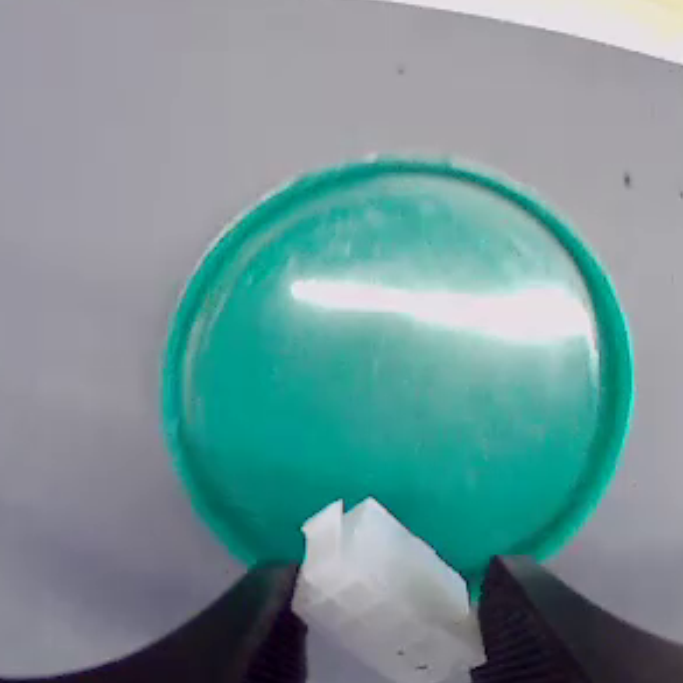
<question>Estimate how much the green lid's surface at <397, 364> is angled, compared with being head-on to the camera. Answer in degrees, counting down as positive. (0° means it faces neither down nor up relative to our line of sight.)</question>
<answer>7</answer>
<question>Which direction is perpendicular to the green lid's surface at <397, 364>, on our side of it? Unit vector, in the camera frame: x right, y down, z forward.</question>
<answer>x=-0.09, y=0.08, z=-0.99</answer>
